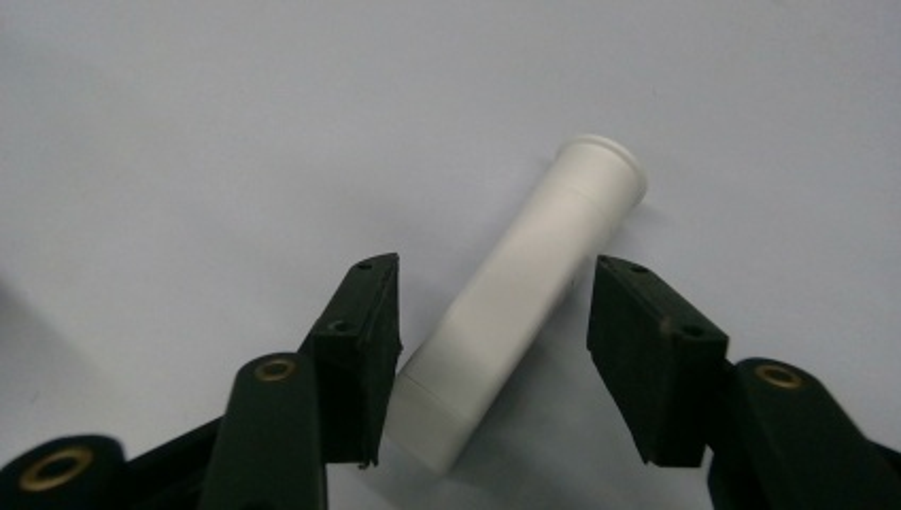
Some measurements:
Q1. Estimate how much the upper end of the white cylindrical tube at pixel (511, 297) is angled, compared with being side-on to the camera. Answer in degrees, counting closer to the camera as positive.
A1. -23

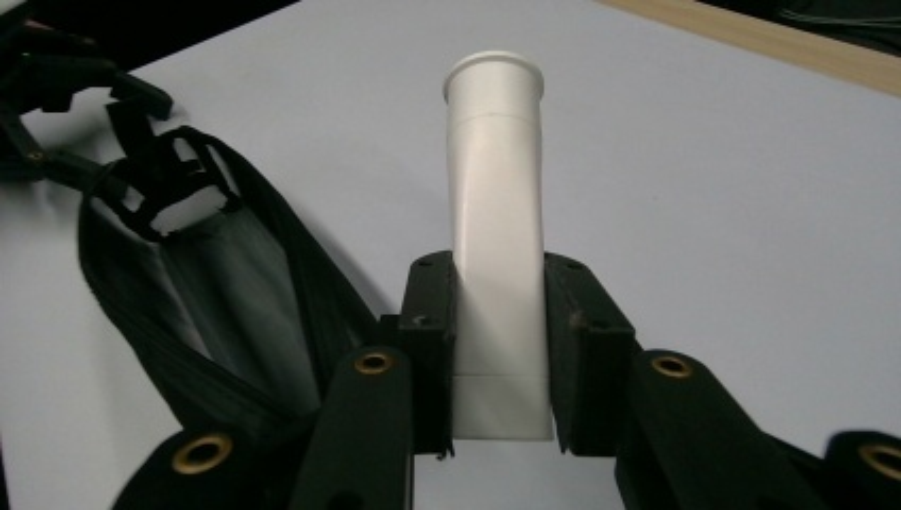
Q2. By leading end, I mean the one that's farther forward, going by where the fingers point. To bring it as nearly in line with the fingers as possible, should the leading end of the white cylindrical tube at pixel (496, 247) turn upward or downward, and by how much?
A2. Turn it down by 53°

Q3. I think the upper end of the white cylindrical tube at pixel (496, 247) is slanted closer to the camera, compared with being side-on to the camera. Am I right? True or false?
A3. False

